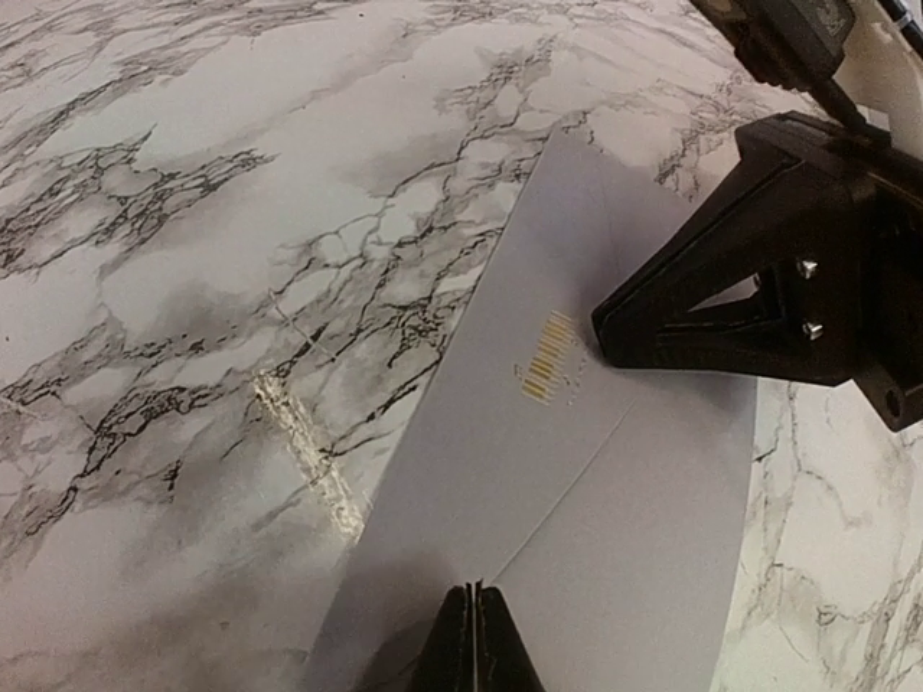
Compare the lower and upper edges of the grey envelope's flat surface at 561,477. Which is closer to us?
the lower edge

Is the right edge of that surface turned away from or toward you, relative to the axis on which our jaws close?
away from me

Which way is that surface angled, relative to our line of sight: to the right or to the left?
to the right

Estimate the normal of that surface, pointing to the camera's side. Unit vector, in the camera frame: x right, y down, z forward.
[0.21, -0.46, -0.86]

